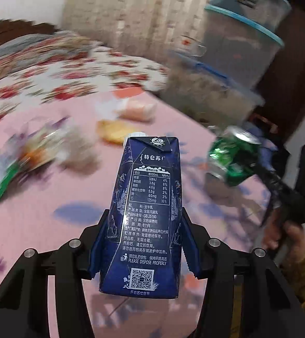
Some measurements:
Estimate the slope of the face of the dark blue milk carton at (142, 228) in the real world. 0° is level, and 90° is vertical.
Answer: 14 degrees
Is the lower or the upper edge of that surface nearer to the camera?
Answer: lower
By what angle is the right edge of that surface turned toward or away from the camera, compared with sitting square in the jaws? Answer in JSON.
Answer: {"direction": "away", "degrees": 2}
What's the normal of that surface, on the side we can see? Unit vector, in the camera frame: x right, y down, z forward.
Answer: [0.09, -0.57, -0.82]
